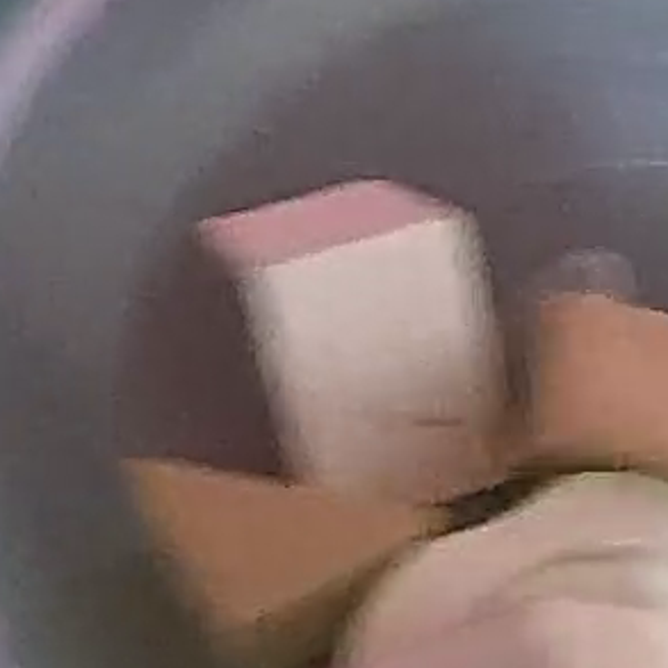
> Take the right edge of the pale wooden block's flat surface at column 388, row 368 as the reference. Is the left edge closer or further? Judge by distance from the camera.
Closer
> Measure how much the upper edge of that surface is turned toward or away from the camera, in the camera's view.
5 degrees toward
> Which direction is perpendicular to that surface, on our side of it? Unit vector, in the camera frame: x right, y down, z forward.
(0.22, 0.07, -0.97)
